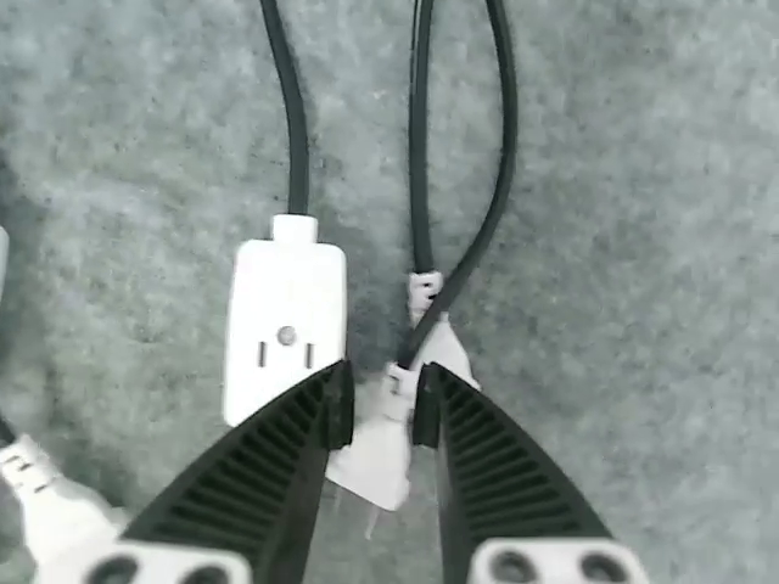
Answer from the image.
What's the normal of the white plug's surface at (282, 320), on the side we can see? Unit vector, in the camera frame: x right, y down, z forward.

x=0.05, y=0.03, z=-1.00

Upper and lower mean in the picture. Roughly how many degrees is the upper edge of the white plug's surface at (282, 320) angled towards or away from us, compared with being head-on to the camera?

5 degrees towards

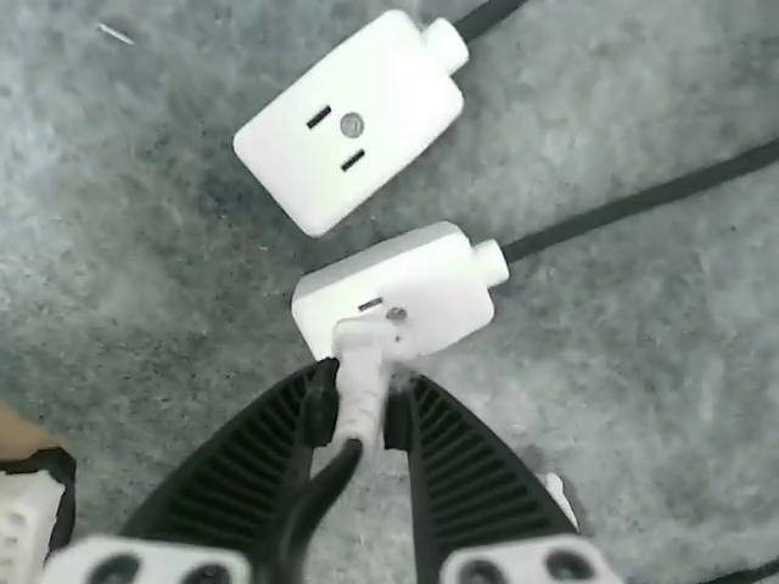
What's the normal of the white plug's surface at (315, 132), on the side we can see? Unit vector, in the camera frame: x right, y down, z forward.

x=0.09, y=0.26, z=-0.96

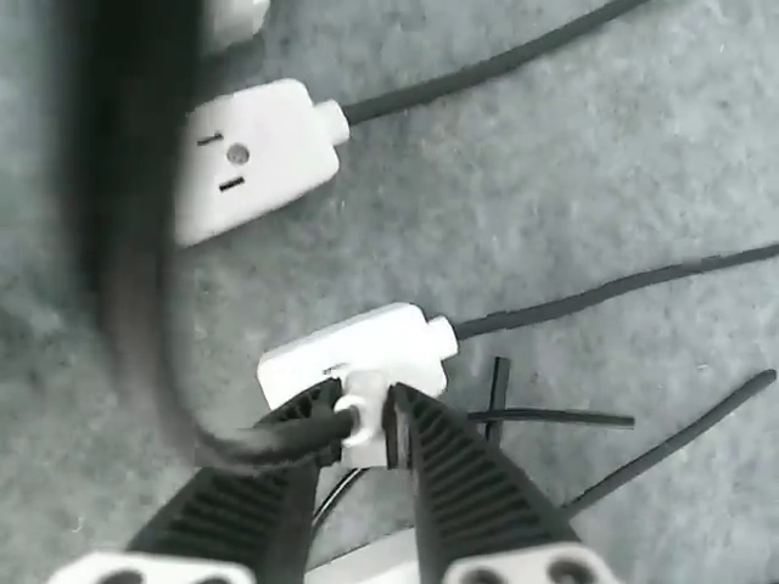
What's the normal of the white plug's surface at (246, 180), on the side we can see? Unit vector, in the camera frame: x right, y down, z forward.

x=0.27, y=0.00, z=-0.96

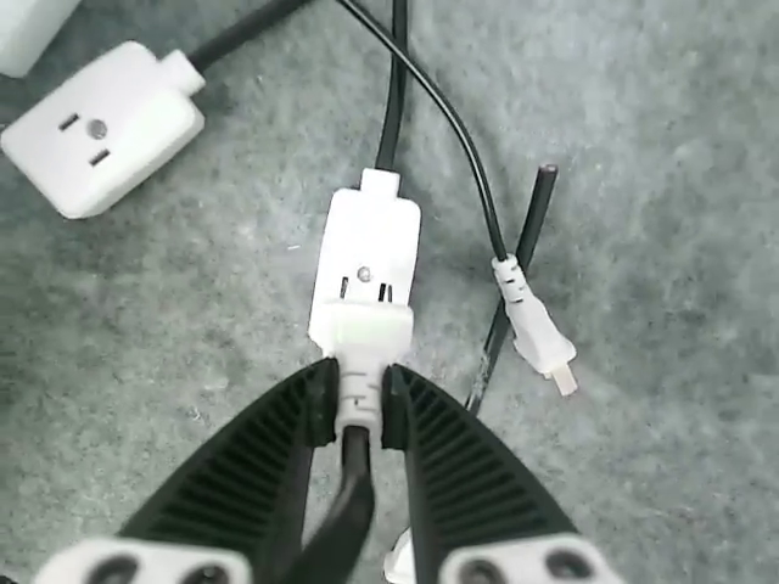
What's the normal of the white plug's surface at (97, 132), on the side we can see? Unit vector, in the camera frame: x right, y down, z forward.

x=0.14, y=0.16, z=-0.98

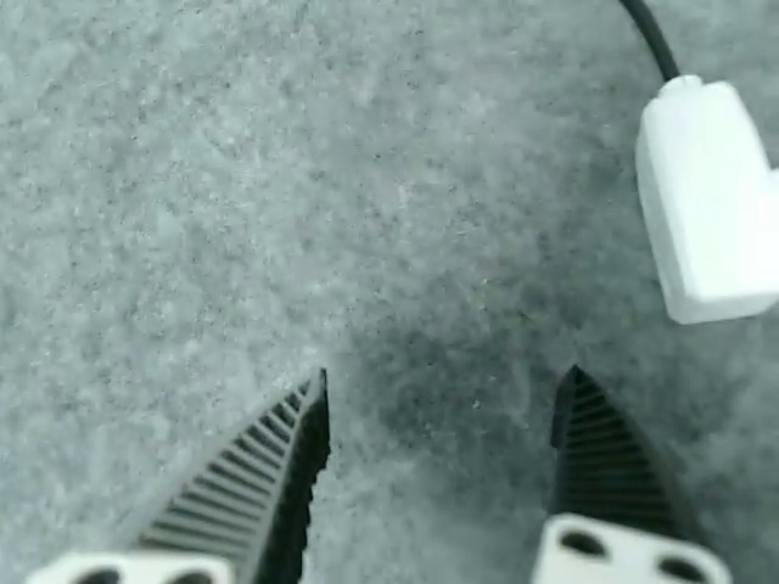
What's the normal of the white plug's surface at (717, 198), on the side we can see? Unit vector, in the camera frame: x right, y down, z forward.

x=-0.35, y=-0.22, z=-0.91

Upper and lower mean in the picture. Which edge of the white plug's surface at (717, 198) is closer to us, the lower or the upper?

lower

